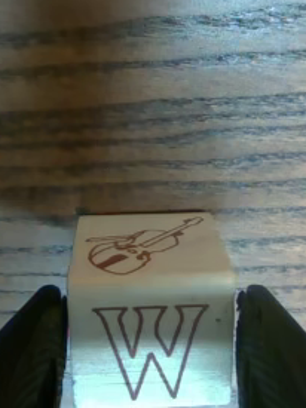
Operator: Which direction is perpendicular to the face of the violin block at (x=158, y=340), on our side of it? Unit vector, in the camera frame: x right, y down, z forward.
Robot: x=0.06, y=0.28, z=-0.96
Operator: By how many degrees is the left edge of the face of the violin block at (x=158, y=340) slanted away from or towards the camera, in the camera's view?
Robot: 5° towards the camera
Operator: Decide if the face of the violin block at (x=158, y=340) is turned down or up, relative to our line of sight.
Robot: down
